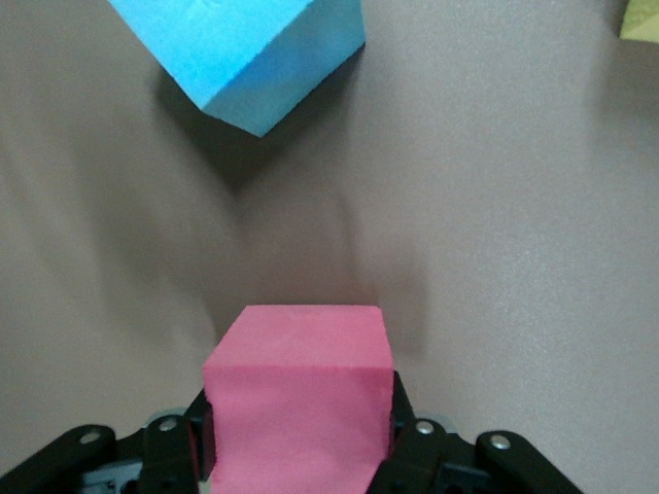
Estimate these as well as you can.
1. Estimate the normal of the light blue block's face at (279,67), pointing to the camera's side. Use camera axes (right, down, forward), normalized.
x=0.63, y=0.77, z=0.01
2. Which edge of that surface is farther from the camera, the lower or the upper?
The lower edge
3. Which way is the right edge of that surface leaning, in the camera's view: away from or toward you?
Away from me
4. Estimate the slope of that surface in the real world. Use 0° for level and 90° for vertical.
90 degrees
